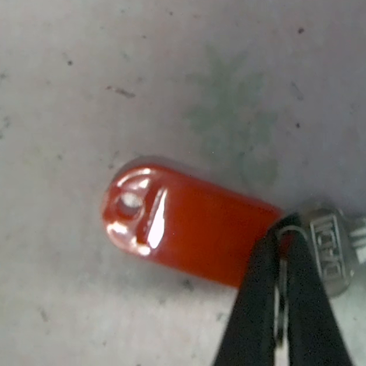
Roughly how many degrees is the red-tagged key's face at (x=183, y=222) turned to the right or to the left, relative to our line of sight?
left by 12°

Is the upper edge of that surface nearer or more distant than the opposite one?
nearer

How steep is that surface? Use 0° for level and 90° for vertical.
3°

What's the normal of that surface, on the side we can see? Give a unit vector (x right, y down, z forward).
x=-0.19, y=0.44, z=-0.88

